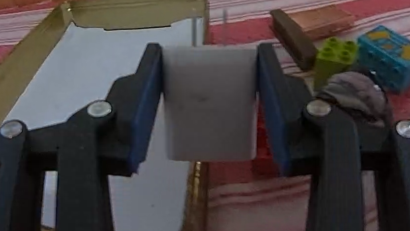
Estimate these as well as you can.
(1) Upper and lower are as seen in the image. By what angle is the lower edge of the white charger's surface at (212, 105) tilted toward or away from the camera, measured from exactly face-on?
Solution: Away from the camera by 22 degrees.
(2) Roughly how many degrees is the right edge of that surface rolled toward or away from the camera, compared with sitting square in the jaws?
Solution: Toward the camera by 2 degrees.
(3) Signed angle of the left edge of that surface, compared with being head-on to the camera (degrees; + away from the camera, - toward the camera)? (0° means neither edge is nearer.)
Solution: 0
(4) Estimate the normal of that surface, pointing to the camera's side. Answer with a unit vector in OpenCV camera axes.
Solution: x=-0.03, y=0.40, z=-0.91
